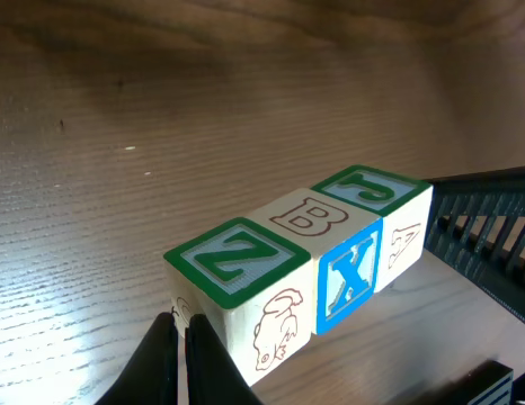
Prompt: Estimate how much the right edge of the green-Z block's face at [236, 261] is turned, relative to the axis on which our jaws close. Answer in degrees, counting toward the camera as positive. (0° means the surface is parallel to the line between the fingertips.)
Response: 7

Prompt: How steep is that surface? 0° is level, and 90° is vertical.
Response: 76 degrees

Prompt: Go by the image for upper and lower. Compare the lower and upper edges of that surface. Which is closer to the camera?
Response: The lower edge

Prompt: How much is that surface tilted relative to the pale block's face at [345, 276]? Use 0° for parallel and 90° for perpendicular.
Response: 82 degrees

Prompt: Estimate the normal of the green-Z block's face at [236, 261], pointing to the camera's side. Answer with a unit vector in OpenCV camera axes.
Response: [0.00, -0.86, -0.52]

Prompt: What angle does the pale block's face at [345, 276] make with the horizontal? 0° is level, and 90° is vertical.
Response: 8 degrees

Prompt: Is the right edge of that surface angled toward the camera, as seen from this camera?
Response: No

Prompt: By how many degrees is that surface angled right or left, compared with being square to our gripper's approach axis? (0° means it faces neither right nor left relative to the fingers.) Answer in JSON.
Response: {"direction": "right", "degrees": 33}

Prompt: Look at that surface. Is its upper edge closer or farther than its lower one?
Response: Closer

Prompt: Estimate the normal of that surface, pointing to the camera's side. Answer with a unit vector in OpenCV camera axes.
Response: [0.69, 0.24, -0.68]

